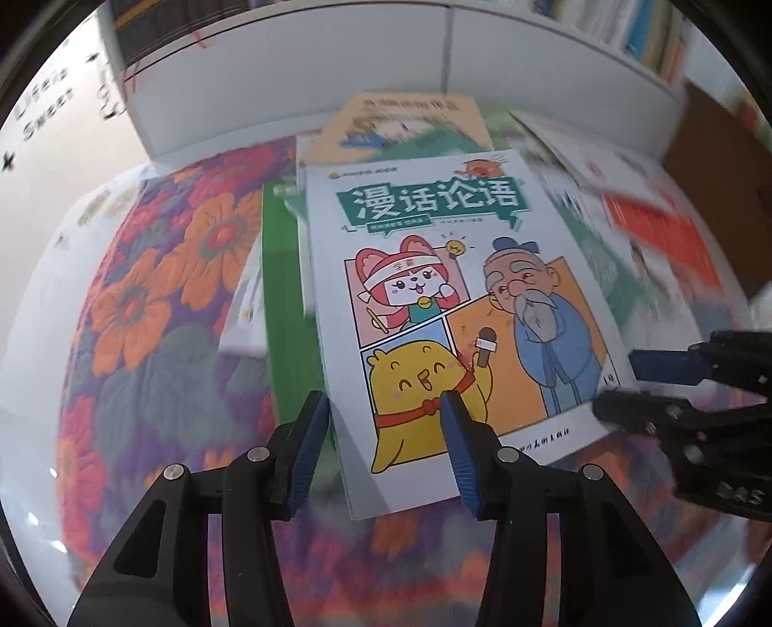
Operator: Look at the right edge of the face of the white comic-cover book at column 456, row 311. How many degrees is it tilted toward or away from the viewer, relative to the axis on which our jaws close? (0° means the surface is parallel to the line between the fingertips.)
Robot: 2° toward the viewer
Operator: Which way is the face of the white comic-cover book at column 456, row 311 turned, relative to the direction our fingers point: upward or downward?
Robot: upward
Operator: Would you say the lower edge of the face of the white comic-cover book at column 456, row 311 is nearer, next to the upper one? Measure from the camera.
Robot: yes
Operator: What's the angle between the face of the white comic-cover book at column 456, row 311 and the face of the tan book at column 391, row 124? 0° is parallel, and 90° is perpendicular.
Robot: 4°
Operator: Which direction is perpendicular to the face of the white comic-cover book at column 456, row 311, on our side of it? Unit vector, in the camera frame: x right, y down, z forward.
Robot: (-0.01, -0.44, -0.90)
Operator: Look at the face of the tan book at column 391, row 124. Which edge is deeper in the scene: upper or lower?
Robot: the upper edge
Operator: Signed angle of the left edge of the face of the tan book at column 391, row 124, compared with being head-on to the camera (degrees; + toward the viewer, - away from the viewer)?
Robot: -4
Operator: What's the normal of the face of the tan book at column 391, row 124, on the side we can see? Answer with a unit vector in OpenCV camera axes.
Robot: (-0.04, -0.51, -0.86)
